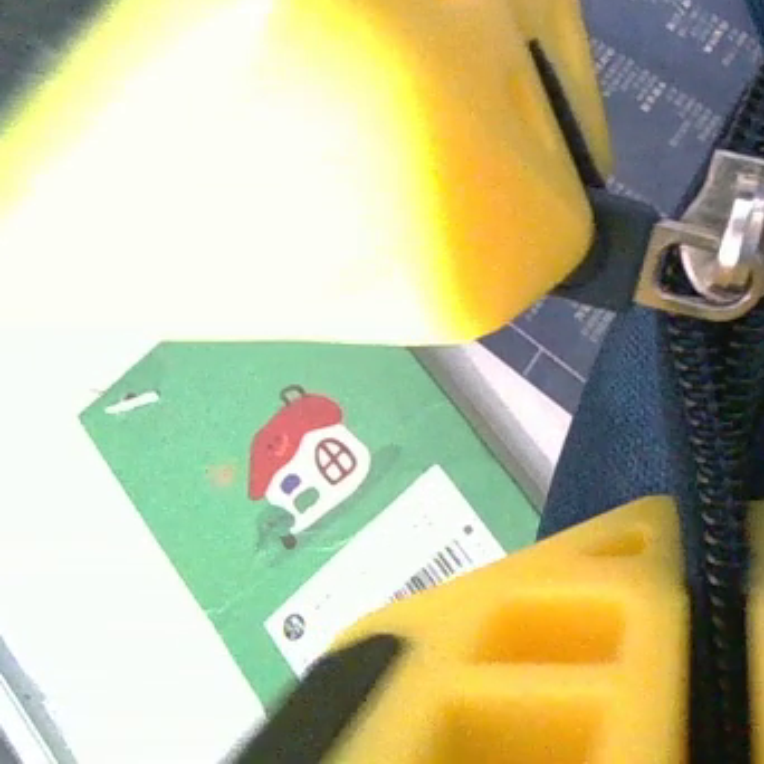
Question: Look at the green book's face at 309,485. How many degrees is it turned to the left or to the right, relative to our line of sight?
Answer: 32 degrees left

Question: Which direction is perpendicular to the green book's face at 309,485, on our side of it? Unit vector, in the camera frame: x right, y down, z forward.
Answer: [-0.48, -0.09, -0.88]

